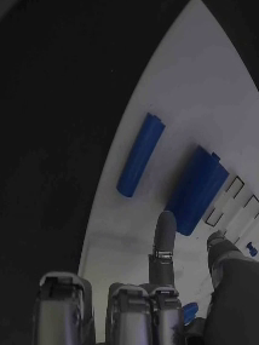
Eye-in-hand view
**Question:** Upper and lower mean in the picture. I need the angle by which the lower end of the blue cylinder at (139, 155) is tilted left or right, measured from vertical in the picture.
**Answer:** left by 23°

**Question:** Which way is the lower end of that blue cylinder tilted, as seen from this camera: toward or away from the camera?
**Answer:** away

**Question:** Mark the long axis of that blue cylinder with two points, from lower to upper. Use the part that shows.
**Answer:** (123, 195) and (157, 117)

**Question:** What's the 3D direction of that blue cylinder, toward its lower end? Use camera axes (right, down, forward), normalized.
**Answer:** [-0.41, 0.87, 0.27]

